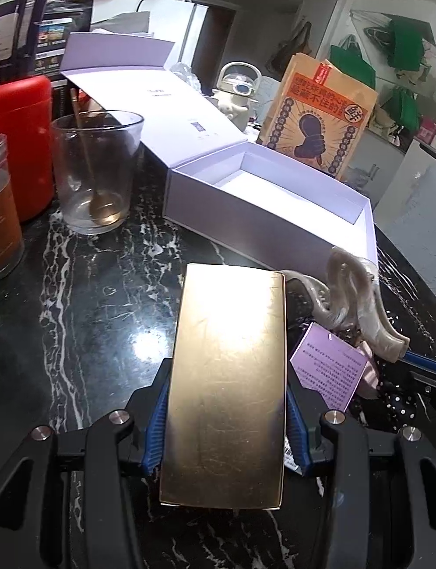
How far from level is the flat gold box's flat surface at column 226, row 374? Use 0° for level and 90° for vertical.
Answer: 19°.
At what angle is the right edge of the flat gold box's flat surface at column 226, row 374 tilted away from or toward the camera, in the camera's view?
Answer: Away by 4°.
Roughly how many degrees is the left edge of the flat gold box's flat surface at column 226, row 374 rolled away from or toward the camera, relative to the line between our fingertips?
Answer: Toward by 3°.
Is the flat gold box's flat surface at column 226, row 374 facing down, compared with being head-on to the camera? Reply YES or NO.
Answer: NO
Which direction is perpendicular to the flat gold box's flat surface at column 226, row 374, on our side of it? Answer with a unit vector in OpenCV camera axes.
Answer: (0.04, -0.47, -0.88)
